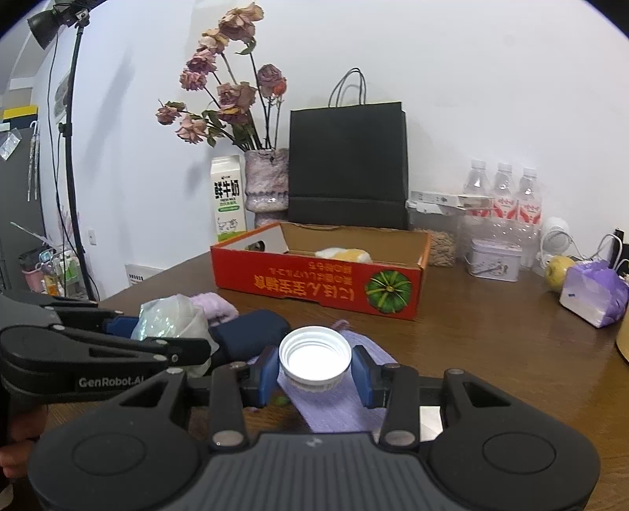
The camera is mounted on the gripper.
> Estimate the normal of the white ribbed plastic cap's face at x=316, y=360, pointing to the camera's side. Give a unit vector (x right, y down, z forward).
[-0.02, -0.83, -0.56]
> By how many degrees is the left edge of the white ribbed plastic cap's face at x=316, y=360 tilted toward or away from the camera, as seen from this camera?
1° away
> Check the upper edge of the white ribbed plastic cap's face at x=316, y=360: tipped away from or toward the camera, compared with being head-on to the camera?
Away
